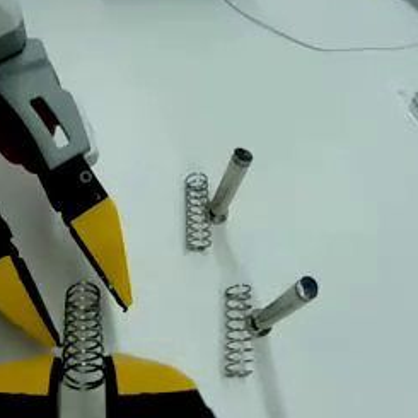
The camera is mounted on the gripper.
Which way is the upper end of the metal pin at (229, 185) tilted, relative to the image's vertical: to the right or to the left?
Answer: To the right
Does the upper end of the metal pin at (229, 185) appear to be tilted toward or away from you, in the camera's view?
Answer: Toward me
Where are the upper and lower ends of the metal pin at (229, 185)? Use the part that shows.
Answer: (245, 149) and (211, 221)
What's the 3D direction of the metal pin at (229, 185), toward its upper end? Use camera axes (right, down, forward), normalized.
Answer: x=0.25, y=-0.54, z=-0.80
